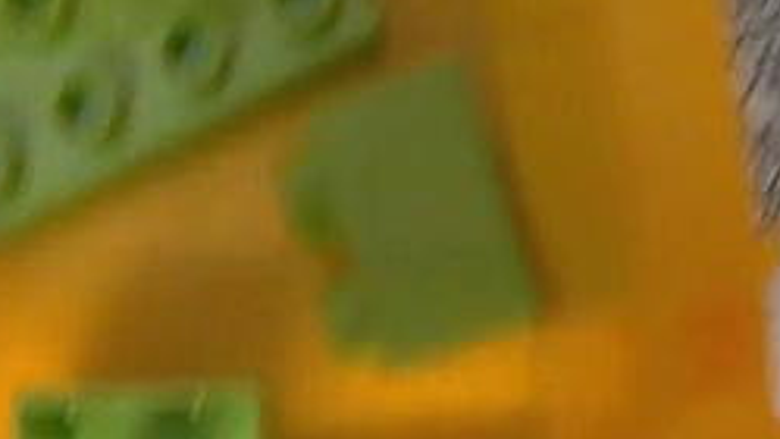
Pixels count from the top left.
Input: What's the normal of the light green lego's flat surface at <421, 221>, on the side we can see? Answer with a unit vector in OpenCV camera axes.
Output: x=-0.04, y=-0.17, z=-0.98
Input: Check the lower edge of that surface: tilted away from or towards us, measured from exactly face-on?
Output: Towards us
